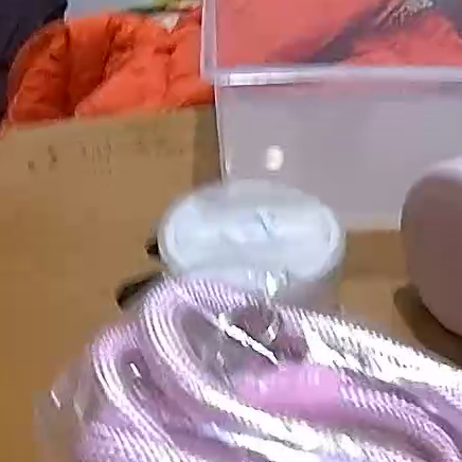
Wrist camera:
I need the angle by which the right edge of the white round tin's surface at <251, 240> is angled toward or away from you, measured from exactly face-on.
Away by 1°

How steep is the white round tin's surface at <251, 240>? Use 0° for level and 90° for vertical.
2°

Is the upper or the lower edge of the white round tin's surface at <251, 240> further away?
Upper

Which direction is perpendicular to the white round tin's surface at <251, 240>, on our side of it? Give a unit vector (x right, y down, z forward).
x=-0.01, y=-0.80, z=-0.61

